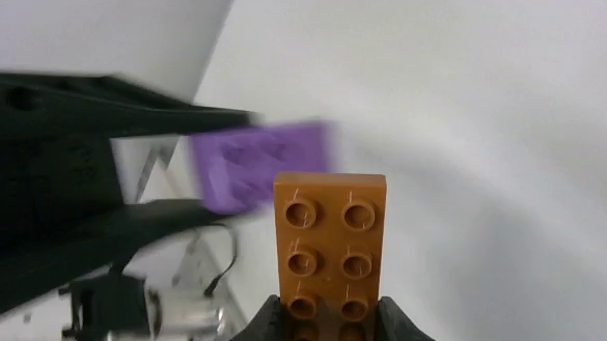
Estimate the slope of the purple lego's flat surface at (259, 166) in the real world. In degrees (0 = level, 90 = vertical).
54 degrees.
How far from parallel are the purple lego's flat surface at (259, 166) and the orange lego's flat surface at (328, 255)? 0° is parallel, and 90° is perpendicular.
17 degrees.
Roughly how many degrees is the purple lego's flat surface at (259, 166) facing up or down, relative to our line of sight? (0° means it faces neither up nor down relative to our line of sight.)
4 degrees down.
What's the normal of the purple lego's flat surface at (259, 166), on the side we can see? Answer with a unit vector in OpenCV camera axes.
x=0.06, y=0.09, z=-0.99
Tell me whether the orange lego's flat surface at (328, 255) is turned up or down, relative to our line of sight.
Down.
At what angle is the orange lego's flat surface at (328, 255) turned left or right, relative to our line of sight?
3 degrees left.
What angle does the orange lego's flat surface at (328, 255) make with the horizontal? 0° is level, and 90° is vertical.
51 degrees.
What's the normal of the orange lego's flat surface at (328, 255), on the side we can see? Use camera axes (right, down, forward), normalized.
x=-0.10, y=0.32, z=-0.94
